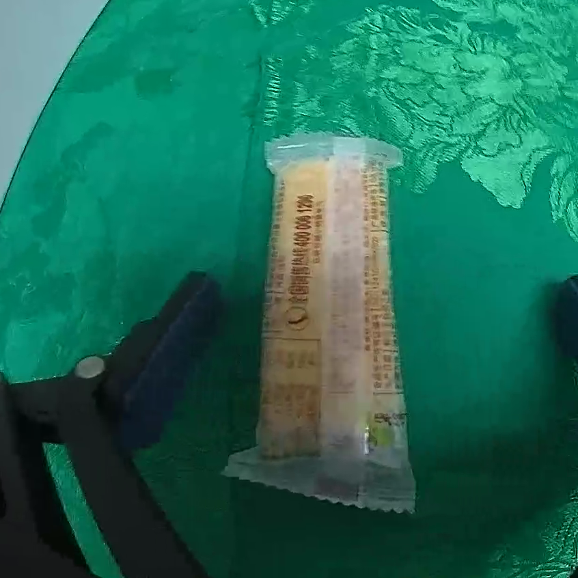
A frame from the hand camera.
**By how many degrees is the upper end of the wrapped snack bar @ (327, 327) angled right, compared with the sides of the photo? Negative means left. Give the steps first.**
Ends: upper (327, 134); lower (337, 516)
Result: -1

